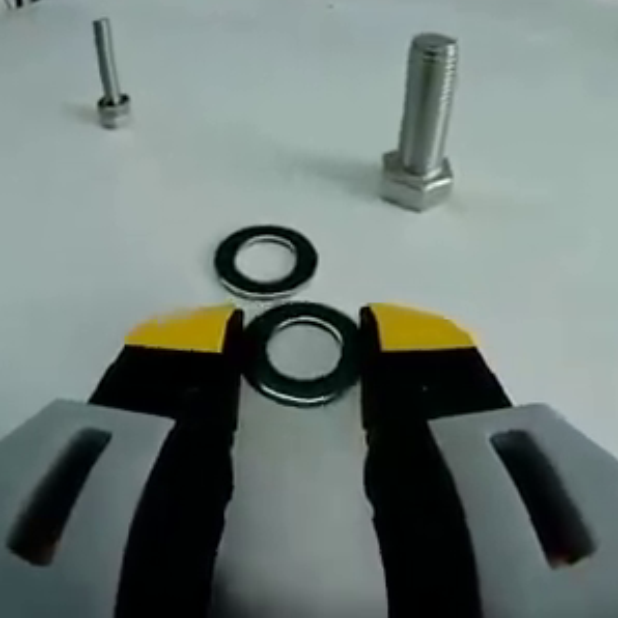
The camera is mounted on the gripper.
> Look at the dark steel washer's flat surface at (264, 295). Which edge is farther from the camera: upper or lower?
upper
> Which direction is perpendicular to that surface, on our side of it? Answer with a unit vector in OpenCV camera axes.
(0.04, -0.63, -0.78)
